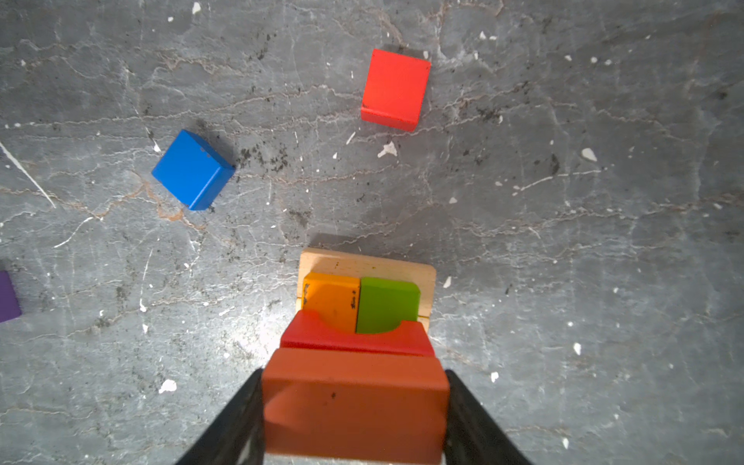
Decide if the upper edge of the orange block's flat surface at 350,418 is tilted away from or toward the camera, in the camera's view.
toward
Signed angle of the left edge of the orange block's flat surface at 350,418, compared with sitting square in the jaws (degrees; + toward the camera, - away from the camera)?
-3
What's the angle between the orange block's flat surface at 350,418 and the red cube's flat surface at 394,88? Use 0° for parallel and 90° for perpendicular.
2 degrees
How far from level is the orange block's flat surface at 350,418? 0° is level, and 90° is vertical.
1 degree
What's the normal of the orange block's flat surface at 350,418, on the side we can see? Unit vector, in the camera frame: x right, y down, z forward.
[0.02, 0.11, -0.99]
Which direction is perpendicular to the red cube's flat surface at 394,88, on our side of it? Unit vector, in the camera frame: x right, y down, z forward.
[0.00, 0.08, -1.00]
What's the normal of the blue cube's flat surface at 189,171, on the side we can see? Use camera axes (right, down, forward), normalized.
[0.00, 0.08, -1.00]
